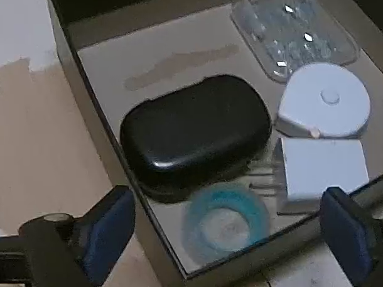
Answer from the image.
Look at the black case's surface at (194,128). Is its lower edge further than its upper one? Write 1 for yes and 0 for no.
0

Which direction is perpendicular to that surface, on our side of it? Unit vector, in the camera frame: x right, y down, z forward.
(0.10, -0.46, -0.88)

